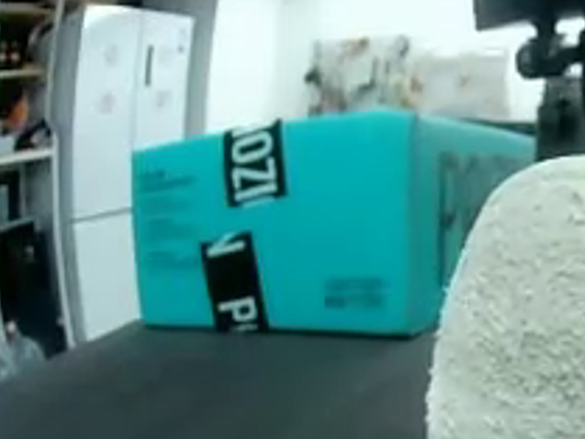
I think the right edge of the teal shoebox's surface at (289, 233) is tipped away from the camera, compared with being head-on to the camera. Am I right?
no

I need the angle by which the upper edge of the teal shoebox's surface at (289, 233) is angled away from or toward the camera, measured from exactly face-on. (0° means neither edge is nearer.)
8° toward the camera

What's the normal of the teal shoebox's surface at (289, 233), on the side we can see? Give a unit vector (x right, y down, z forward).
(-0.55, 0.10, -0.83)

